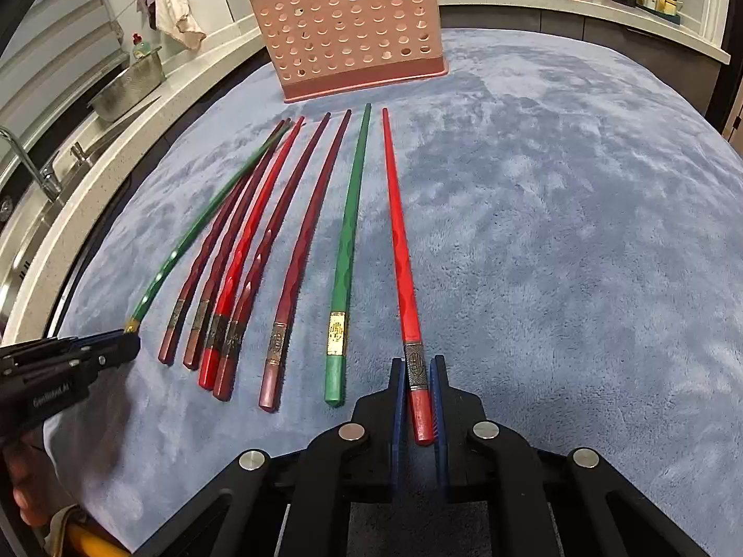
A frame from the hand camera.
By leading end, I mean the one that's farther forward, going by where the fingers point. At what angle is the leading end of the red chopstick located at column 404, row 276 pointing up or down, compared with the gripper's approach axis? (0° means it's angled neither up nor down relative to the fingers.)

42 degrees up.

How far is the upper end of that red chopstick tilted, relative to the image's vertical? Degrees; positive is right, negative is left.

-7

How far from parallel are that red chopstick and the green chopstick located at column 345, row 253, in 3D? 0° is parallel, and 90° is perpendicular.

5 degrees.

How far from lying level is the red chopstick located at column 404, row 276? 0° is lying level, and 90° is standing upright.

1 degree.

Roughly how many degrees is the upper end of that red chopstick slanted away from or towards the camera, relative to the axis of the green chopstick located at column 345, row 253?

1 degree away from the camera.

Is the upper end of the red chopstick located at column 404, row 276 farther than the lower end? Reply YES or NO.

YES

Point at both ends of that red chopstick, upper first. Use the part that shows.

column 383, row 108 and column 426, row 445

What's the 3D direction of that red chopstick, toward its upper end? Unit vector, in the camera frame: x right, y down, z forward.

(-0.05, -0.81, 0.59)

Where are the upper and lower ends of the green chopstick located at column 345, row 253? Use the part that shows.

column 369, row 103 and column 333, row 406

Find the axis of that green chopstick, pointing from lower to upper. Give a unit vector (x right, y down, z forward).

(0.04, -0.82, 0.57)

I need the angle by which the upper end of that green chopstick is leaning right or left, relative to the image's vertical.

7 degrees right.

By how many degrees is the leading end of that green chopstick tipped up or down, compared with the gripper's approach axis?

43 degrees up.

